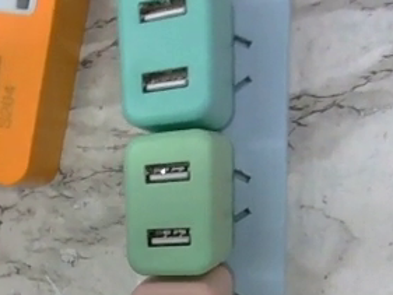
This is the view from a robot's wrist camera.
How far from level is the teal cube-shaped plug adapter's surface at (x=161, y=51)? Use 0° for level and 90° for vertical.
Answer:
1°
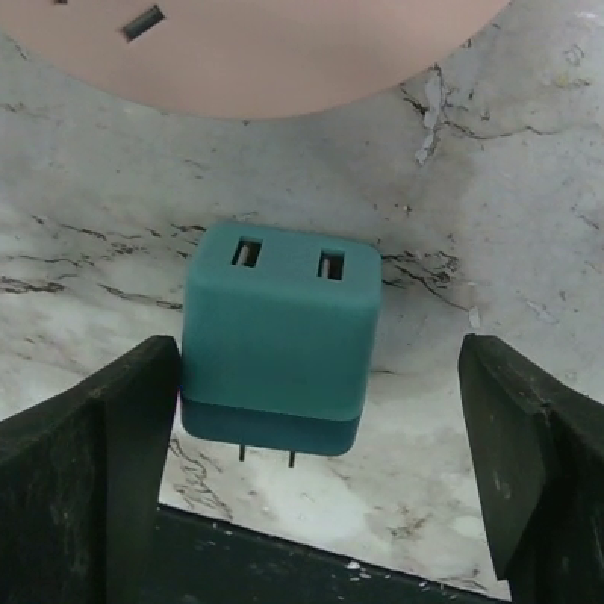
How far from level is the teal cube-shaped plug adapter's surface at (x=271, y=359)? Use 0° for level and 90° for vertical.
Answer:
12°
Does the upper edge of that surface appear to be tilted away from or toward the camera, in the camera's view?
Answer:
toward the camera
